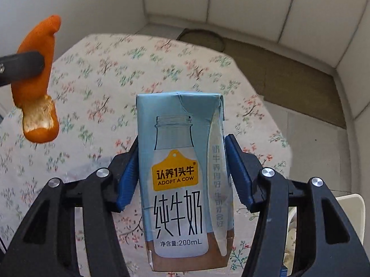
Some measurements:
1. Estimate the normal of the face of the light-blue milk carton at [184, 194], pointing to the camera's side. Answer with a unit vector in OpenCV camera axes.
[0.18, -0.14, -0.98]
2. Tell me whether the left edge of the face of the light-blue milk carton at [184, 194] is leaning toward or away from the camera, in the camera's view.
Toward the camera
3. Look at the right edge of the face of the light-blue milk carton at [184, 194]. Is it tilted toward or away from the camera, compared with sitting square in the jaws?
Away from the camera
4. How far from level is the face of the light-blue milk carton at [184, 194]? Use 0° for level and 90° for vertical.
19 degrees
